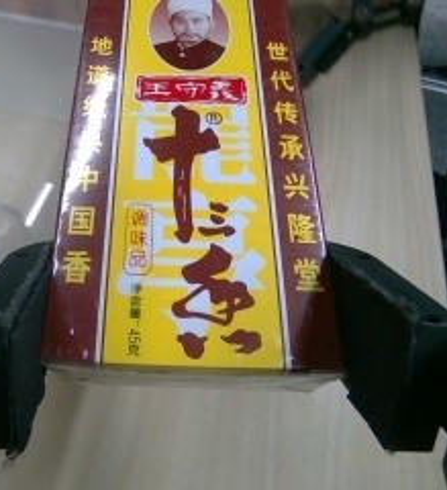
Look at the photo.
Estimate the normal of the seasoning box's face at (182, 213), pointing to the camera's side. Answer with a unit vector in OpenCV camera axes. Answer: (0.16, -0.41, -0.90)
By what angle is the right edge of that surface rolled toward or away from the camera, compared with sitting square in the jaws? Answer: 0°
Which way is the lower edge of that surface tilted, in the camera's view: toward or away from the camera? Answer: toward
